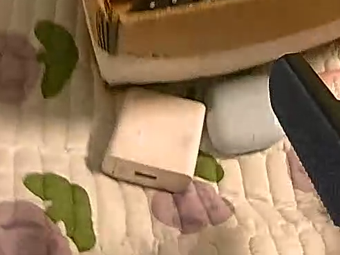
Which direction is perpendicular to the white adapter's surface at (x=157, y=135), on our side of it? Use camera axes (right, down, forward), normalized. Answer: (0.18, -0.46, -0.87)
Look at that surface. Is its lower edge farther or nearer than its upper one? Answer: nearer
